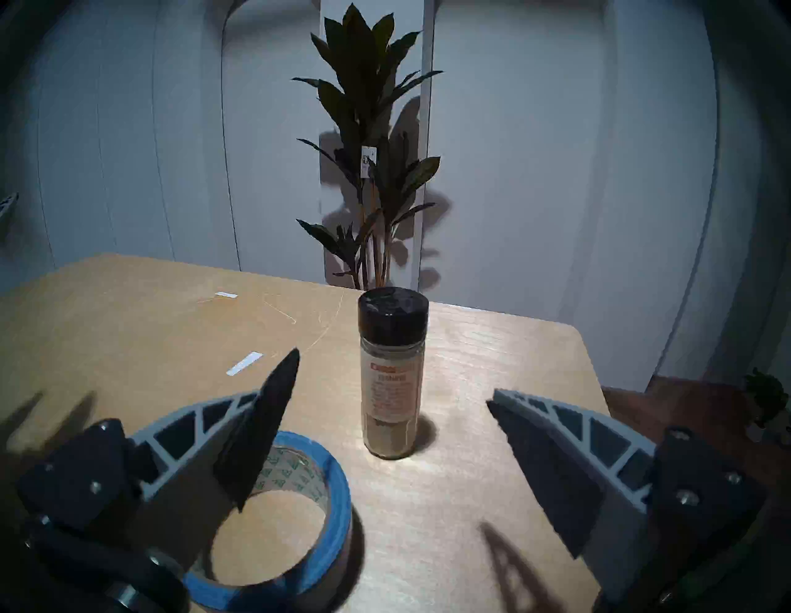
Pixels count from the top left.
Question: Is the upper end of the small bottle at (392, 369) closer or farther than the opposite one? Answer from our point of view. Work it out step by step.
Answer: Ends: upper (395, 287); lower (389, 458)
Axis, lower to upper (right, down, forward): x=0.03, y=-0.91, z=-0.41
Result: closer

